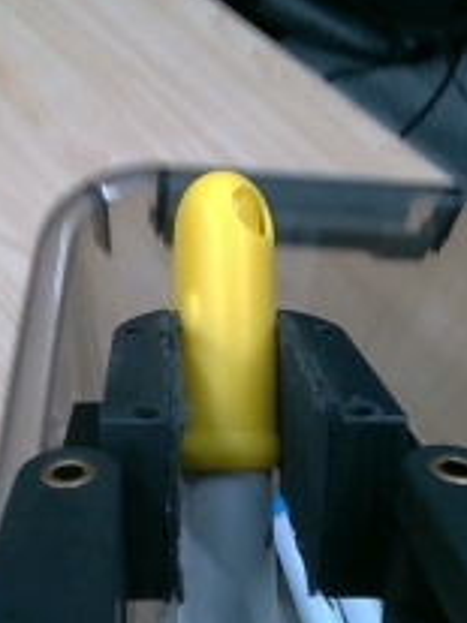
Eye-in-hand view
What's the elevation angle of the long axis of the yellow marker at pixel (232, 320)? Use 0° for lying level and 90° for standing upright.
13 deg
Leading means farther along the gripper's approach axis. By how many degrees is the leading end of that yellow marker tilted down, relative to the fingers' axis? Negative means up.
-50
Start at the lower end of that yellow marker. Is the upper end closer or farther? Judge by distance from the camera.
farther
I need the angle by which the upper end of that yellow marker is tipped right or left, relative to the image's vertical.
1 deg left
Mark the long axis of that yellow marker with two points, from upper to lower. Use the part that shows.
(230, 172) and (233, 469)
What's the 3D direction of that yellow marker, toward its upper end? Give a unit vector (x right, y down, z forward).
x=-0.01, y=-0.92, z=0.39
